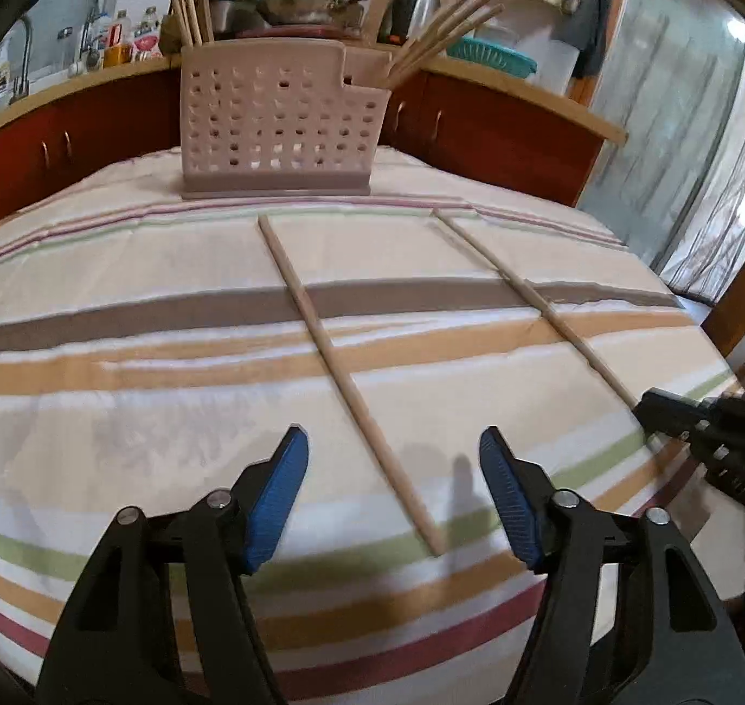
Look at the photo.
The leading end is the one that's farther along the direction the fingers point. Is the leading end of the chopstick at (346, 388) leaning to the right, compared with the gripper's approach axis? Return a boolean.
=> false
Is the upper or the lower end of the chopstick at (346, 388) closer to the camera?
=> lower
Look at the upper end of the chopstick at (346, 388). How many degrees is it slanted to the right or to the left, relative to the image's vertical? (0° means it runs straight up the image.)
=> 28° left
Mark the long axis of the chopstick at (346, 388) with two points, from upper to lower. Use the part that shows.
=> (261, 214) and (443, 553)
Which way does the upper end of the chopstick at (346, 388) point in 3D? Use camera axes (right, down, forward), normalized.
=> [-0.45, -0.72, 0.53]
